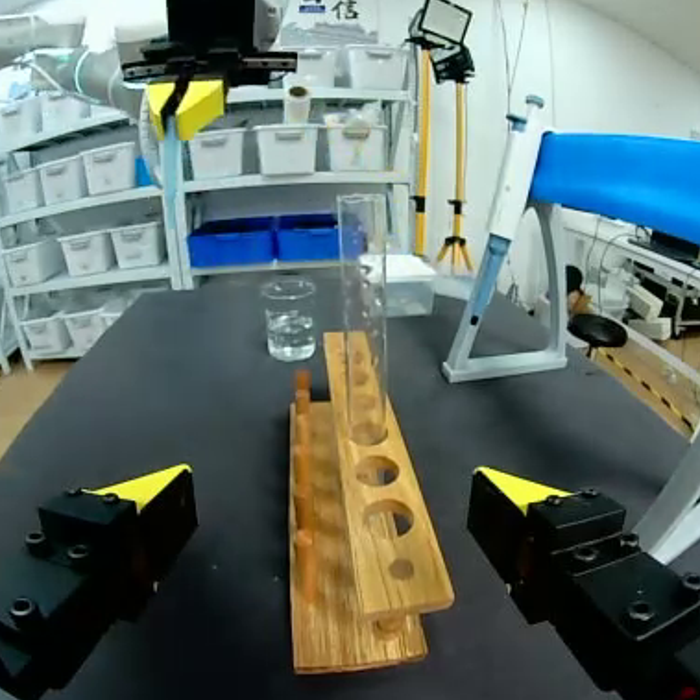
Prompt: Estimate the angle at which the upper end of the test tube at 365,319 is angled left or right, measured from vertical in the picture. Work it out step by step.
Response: Ends: upper 363,194; lower 365,444
Result: 0 deg

